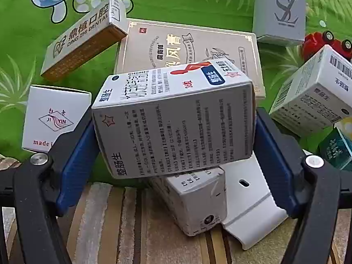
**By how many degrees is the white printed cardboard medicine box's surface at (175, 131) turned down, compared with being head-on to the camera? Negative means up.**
30

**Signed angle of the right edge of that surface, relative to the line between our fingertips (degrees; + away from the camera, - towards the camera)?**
5

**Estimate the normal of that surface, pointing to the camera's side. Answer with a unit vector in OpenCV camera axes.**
[0.09, 0.50, -0.86]

